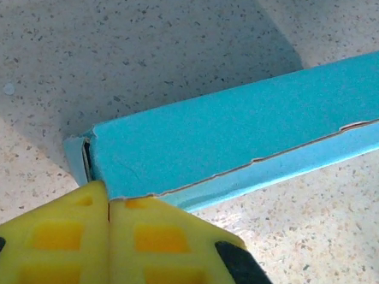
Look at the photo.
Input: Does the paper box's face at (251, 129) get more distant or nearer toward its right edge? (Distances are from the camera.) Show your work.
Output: Normal (right, down, forward): x=0.22, y=-0.61, z=-0.76
Result: More distant.
